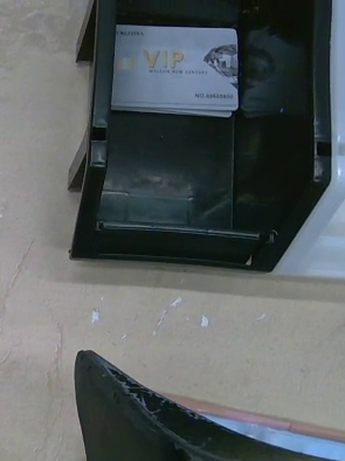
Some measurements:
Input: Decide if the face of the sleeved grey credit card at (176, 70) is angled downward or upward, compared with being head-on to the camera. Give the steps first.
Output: Normal (right, down, forward): x=0.35, y=-0.16, z=-0.92
Result: up
